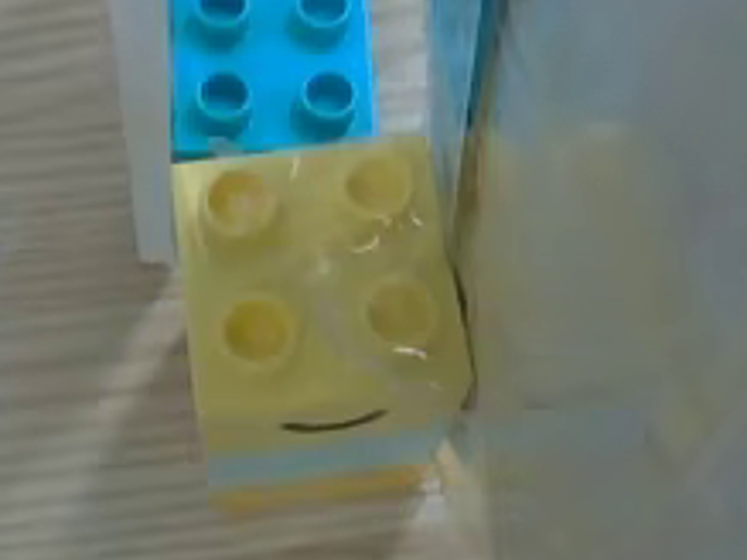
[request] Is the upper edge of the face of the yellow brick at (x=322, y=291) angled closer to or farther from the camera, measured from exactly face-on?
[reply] farther from the camera
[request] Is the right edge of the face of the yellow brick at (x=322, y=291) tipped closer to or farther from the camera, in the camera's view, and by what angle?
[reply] 0°
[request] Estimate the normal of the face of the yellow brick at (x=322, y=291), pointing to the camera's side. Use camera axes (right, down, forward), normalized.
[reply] (0.04, -0.21, -0.98)
